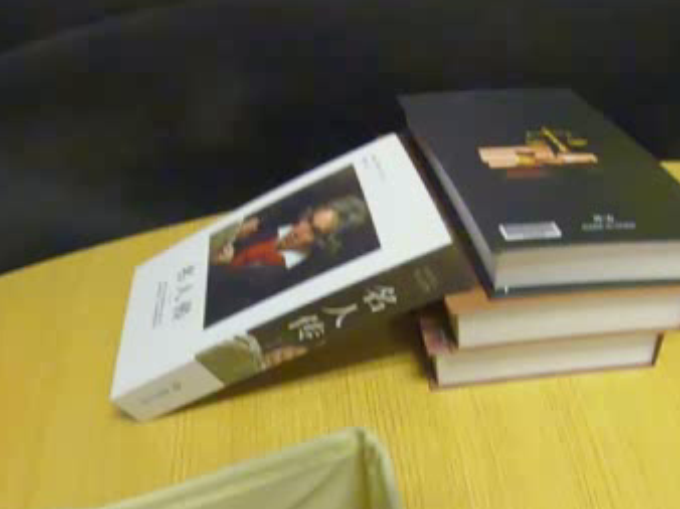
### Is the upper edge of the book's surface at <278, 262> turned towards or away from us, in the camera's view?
away from us

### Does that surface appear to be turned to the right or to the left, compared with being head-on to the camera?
to the left

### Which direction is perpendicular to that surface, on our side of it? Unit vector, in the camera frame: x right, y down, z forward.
(-0.50, -0.67, -0.55)

